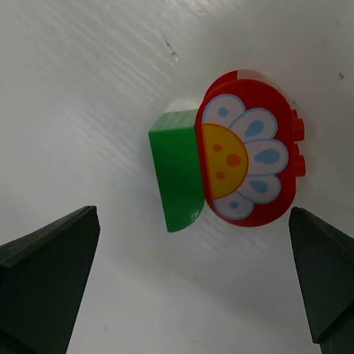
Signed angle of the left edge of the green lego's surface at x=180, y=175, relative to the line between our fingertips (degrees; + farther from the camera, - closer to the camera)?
3
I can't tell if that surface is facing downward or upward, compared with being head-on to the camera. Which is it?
Down.
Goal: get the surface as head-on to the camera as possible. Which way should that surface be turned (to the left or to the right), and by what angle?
Turn it 8° right.
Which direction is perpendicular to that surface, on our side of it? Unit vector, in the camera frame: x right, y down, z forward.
(-0.14, 0.39, -0.91)
